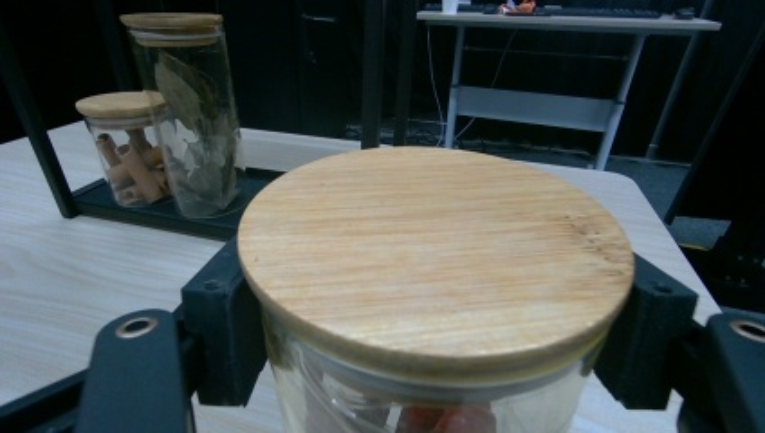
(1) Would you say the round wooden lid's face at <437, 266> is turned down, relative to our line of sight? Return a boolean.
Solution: false
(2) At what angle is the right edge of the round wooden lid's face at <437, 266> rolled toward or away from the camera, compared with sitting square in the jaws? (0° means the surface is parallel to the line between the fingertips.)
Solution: 1° away from the camera
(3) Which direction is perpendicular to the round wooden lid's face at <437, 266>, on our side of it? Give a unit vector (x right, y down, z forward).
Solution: x=0.03, y=-0.84, z=-0.54
